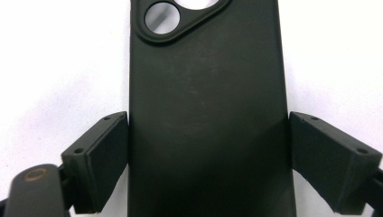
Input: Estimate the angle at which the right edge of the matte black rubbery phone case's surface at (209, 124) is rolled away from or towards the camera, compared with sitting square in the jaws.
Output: towards by 2°
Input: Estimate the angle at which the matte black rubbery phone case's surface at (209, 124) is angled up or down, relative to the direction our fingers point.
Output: up by 22°
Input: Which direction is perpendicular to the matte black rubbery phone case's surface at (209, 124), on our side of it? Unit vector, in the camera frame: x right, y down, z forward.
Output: x=-0.04, y=-0.08, z=-1.00
